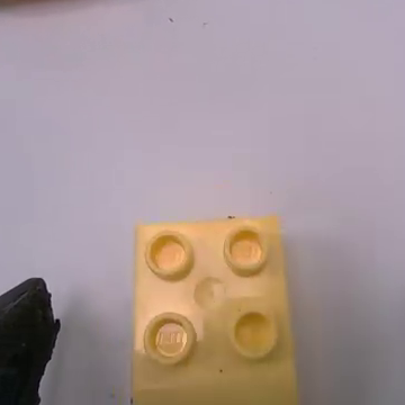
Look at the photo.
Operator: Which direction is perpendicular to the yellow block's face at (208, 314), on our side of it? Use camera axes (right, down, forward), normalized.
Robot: [-0.05, -0.32, -0.95]
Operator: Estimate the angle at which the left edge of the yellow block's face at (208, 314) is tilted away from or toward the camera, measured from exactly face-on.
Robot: 2 deg away
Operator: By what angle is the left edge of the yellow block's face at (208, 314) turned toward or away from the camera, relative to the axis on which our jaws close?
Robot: 1 deg toward
